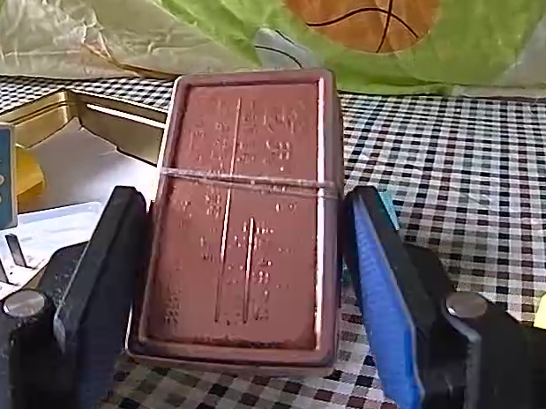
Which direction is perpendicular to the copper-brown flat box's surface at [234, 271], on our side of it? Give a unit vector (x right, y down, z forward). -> x=-0.12, y=-0.38, z=-0.92
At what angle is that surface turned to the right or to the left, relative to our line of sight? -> Left by 11 degrees
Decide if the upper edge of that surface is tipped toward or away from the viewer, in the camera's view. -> Away
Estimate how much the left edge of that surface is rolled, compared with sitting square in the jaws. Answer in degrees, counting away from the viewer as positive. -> 10
